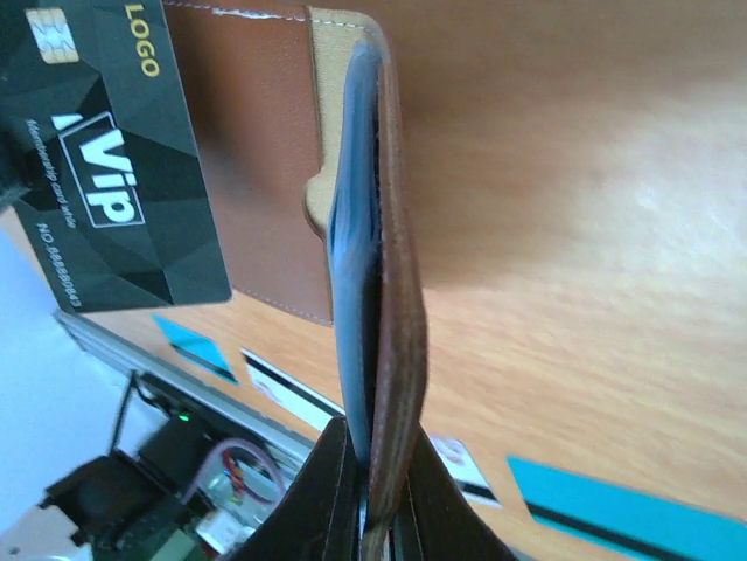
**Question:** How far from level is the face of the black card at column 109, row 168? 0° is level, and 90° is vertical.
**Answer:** 42°.

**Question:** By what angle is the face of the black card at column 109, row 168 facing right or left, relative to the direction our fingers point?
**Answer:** Right by 6°.

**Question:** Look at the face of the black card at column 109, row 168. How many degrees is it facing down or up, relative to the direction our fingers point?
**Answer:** Down by 2°.

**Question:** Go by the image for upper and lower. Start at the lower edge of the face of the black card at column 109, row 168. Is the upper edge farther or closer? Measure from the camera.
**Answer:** Closer.

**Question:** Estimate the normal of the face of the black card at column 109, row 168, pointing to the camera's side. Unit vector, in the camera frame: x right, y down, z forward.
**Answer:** [0.10, 0.47, -0.88]

